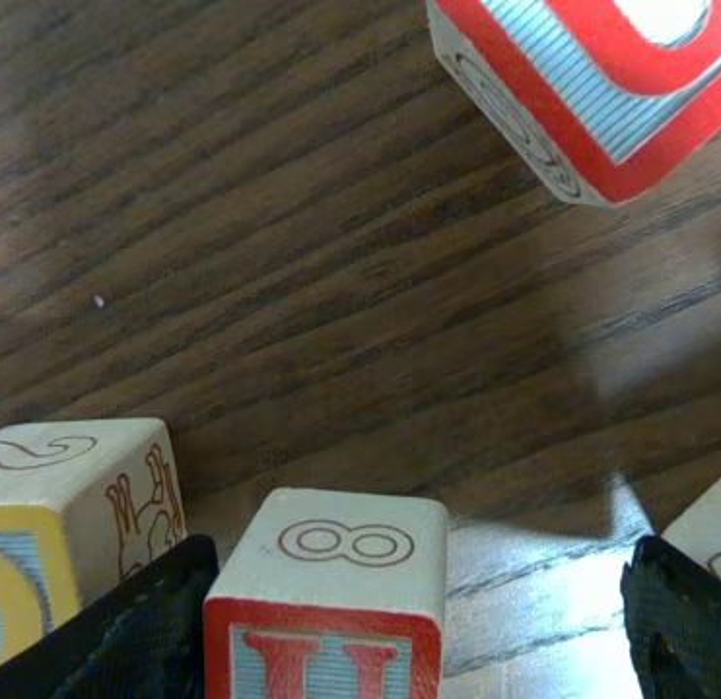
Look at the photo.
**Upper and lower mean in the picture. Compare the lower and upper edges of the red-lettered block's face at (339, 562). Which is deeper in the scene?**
The upper edge.

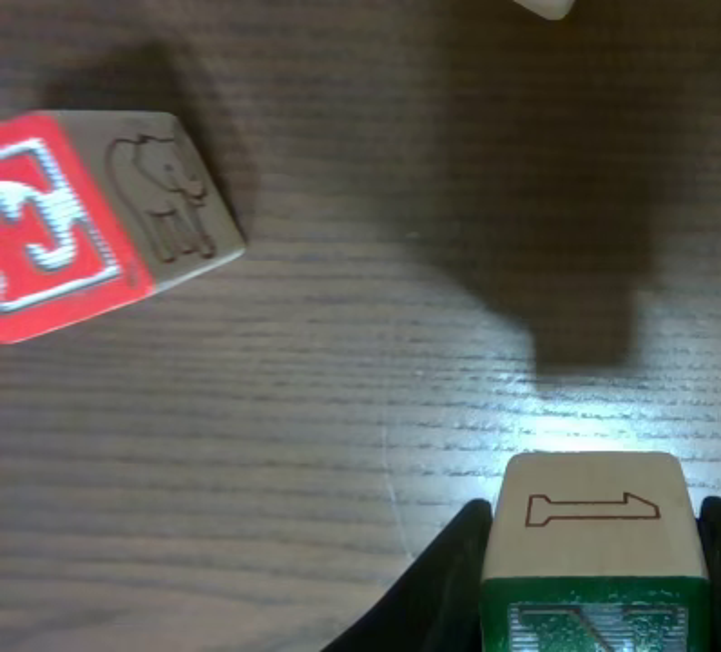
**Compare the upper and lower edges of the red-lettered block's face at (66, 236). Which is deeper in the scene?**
The lower edge.

